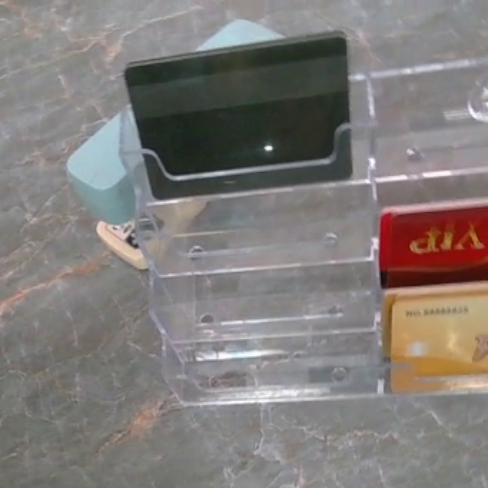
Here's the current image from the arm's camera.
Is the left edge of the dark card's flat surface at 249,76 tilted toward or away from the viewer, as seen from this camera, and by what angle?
5 degrees away from the viewer
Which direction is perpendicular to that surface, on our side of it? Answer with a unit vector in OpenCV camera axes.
(-0.10, 0.27, -0.96)
